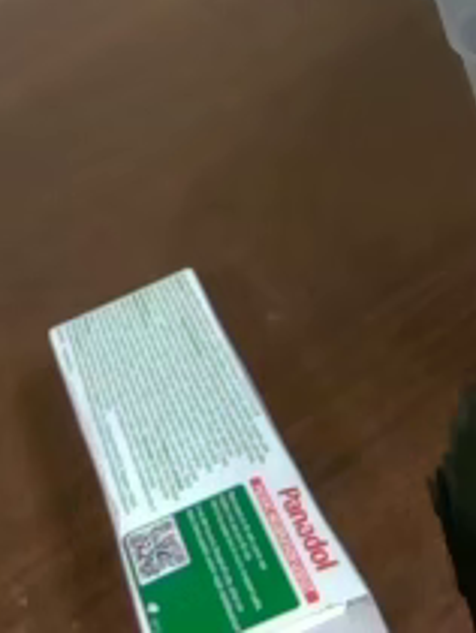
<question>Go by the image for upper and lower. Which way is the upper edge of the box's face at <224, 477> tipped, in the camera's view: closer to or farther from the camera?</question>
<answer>Farther</answer>
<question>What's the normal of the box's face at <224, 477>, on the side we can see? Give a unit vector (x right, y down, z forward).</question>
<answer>(-0.27, -0.66, -0.70)</answer>
